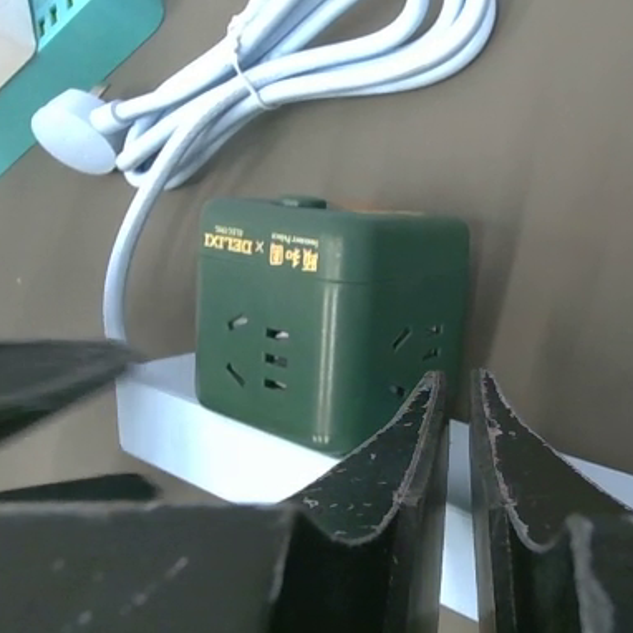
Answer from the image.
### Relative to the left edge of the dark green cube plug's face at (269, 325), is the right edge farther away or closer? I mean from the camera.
Closer.

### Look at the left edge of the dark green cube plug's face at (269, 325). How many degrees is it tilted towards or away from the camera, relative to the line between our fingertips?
Away from the camera by 30 deg.

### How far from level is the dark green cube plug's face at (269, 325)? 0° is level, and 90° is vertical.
14 deg.

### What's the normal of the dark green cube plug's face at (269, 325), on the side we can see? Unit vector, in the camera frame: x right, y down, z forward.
x=-0.68, y=0.08, z=-0.73

